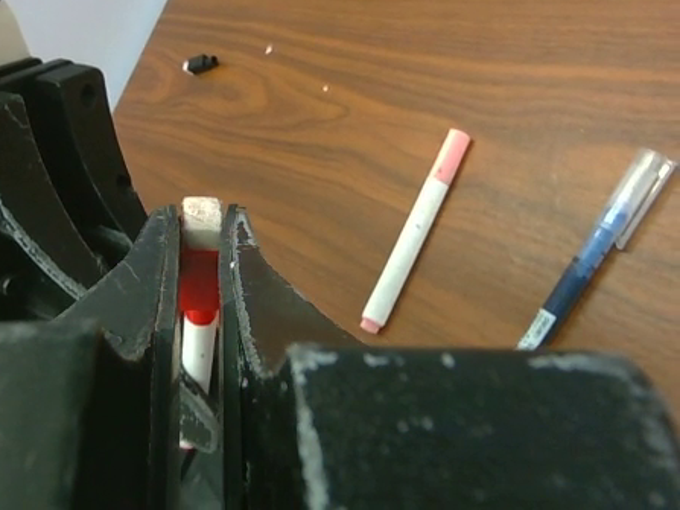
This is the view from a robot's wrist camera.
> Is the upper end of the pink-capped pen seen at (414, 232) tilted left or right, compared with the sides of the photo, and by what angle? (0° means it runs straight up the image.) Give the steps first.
Ends: upper (461, 131); lower (367, 331)
Result: right by 25°
